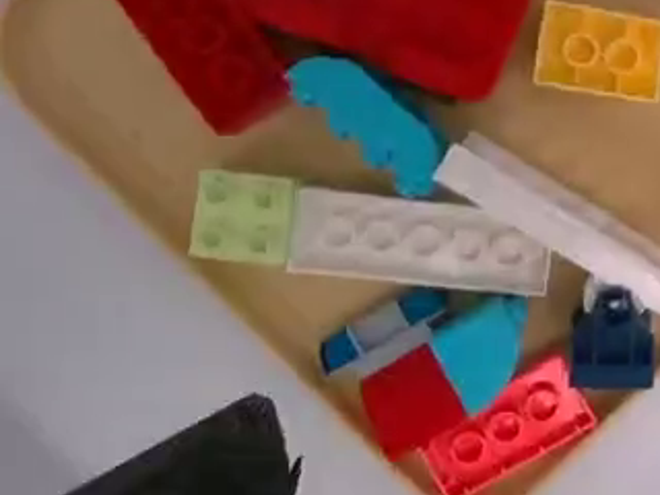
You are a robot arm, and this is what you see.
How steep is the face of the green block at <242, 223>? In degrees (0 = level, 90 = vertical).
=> 4°.
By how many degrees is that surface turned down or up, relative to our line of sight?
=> Down by 7°.
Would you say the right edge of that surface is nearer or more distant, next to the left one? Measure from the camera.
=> Nearer.
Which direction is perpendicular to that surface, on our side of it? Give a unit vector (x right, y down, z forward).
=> (-0.17, 0.14, -0.97)
